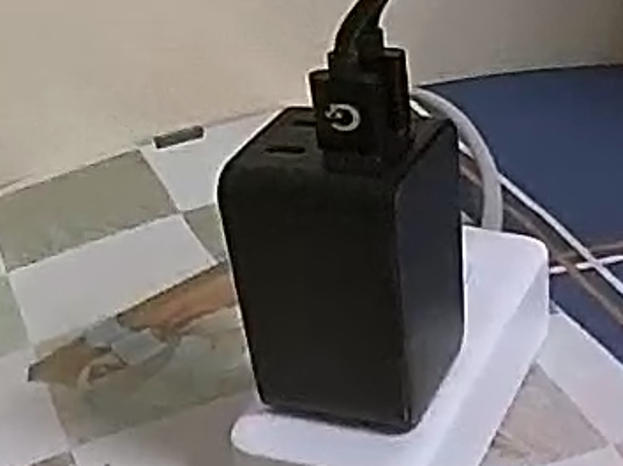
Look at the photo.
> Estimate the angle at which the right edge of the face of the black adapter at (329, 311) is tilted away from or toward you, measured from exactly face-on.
22 degrees toward.
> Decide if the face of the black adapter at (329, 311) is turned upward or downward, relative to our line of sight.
Down.
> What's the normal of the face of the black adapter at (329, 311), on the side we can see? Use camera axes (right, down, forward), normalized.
x=-0.32, y=0.50, z=-0.81
